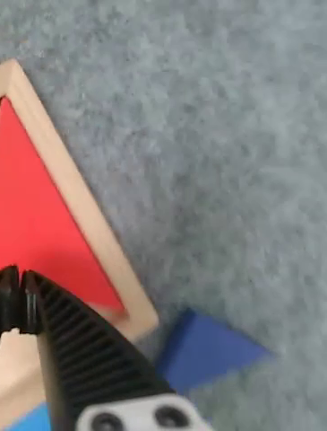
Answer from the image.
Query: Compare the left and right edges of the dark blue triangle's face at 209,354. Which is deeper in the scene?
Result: right
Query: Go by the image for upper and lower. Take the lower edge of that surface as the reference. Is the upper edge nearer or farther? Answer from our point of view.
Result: nearer
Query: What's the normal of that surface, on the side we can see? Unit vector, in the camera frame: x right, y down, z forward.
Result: x=0.47, y=0.13, z=-0.88
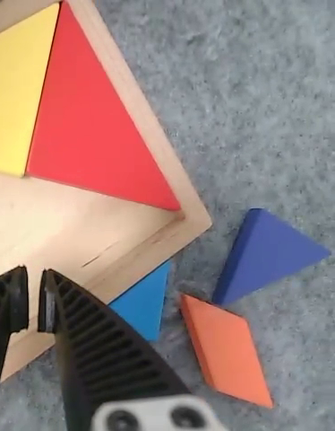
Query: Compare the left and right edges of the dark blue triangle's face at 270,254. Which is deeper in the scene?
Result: right
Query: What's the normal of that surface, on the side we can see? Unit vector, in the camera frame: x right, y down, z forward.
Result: x=0.49, y=0.02, z=-0.87
